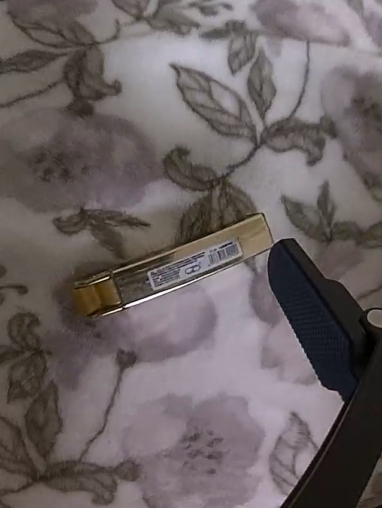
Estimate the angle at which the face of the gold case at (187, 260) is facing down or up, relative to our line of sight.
4 degrees down
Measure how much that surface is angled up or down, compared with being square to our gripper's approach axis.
30 degrees up
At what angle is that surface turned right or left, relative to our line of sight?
12 degrees right
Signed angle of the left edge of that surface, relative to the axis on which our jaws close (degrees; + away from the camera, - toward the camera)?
-2
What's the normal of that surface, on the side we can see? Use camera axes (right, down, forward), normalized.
(0.21, 0.05, -0.98)
